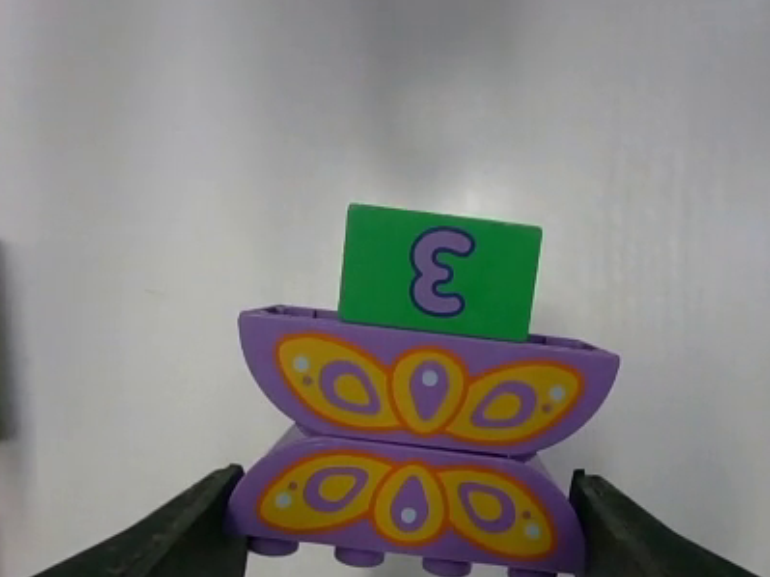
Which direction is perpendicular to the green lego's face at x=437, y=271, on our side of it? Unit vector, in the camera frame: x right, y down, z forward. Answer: x=-0.06, y=0.02, z=-1.00
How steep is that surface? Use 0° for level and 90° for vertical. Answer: 10°
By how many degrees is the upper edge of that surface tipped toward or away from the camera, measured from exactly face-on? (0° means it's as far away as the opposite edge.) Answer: 0°
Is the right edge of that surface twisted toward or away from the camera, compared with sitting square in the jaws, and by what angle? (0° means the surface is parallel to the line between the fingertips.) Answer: Away from the camera by 1°
